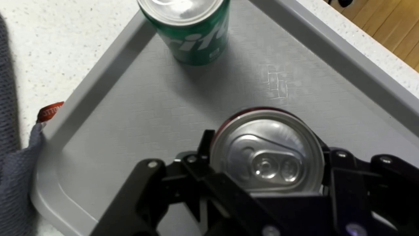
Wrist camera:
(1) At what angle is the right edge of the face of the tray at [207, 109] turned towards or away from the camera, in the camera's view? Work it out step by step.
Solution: Normal (right, down, forward): x=-0.01, y=0.02, z=-1.00
Result: 1 degree towards
